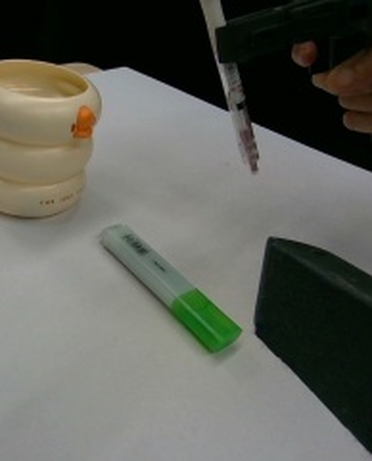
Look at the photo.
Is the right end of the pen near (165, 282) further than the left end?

no

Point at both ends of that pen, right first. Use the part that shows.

(229, 344) and (107, 226)

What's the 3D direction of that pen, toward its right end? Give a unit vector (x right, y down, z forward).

x=0.69, y=0.58, z=-0.44

